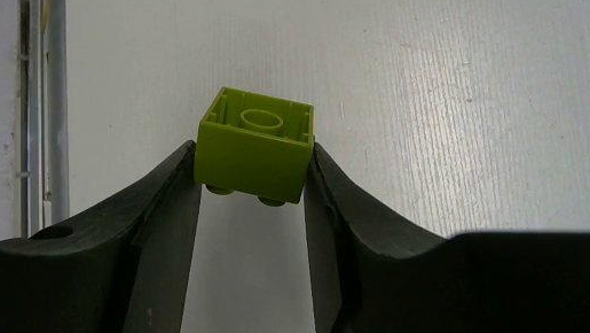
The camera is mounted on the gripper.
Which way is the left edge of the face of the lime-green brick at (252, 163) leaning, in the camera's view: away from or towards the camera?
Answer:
Away
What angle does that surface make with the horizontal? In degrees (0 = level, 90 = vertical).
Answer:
32°
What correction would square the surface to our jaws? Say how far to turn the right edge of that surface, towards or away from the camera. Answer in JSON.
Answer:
{"turn": "away", "degrees": 7}
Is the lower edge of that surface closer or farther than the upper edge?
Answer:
Farther
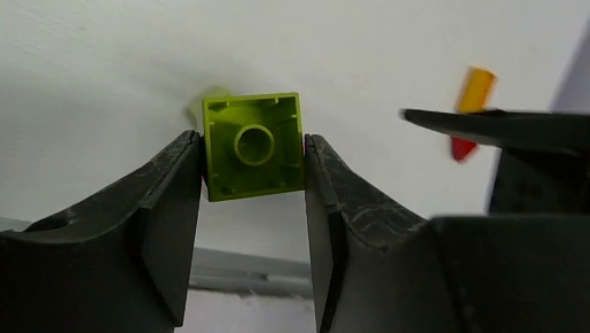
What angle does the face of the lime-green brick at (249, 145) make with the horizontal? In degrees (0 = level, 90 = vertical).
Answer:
40°
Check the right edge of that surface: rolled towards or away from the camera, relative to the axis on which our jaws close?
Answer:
Away
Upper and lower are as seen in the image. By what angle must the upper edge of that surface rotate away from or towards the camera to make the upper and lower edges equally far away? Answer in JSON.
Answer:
{"turn": "towards", "degrees": 4}
